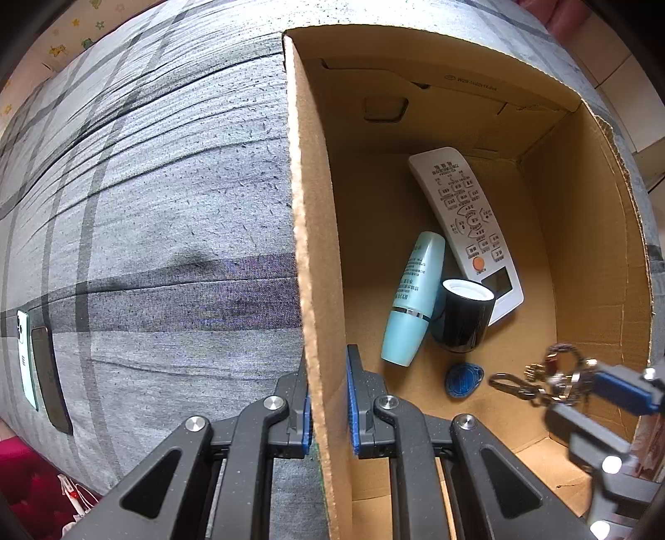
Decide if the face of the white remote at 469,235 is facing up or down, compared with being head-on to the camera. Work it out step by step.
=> Normal (right, down, forward): x=0.03, y=-0.09, z=-1.00
Result: Up.
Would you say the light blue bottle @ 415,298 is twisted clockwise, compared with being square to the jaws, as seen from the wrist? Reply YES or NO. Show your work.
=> Ends: upper 434,232; lower 393,364
Axis, lower to upper (right, down, forward): x=0.34, y=-0.92, z=0.18
Fingers: x=-0.03, y=-0.20, z=0.98
Result: YES
